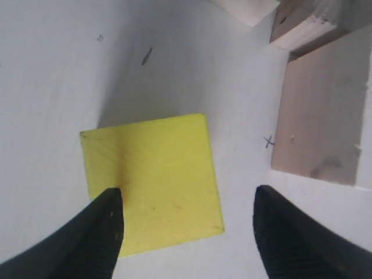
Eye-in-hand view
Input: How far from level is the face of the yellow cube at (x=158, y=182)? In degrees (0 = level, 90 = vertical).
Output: 1 deg
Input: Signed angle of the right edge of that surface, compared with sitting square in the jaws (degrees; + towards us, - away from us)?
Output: -9
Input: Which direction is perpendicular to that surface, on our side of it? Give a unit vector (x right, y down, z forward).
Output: x=0.18, y=-0.01, z=-0.98
